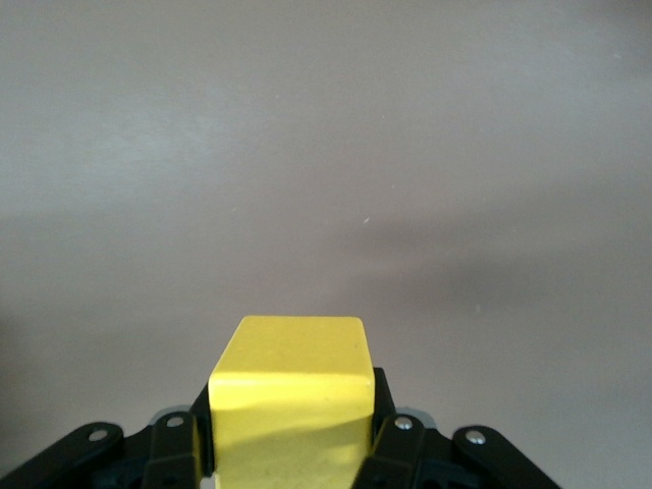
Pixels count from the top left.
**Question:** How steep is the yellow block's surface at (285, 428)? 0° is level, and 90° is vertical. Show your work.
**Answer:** Normal (right, down, forward): (-0.04, 0.15, -0.99)
Up: (0.02, 0.18, -0.98)
Result: 4 degrees

